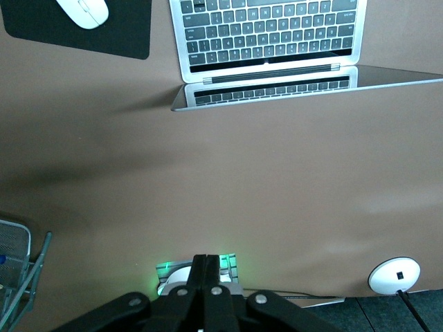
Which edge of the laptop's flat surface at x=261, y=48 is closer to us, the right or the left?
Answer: the left edge
